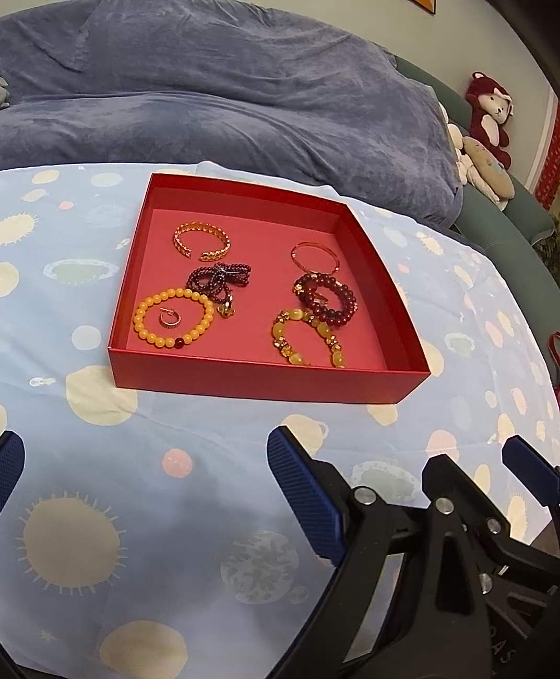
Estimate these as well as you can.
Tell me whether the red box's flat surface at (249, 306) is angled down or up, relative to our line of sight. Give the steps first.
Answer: Normal (right, down, forward): [0.32, -0.58, -0.75]
Result: Up.
